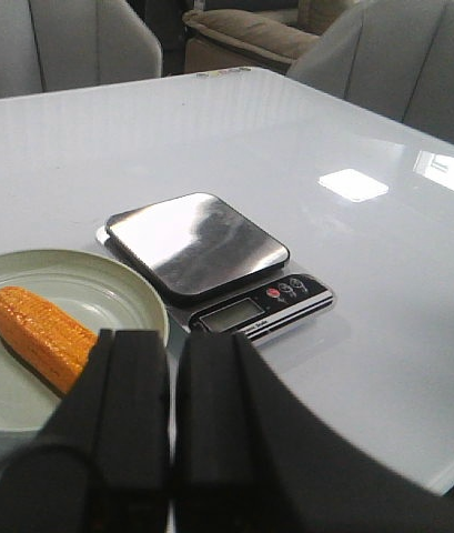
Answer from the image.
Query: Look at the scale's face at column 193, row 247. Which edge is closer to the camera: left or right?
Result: the left edge
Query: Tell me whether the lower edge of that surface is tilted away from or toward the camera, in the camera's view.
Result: toward the camera
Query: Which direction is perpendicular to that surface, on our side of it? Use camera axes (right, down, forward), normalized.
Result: [0.14, -0.80, -0.58]
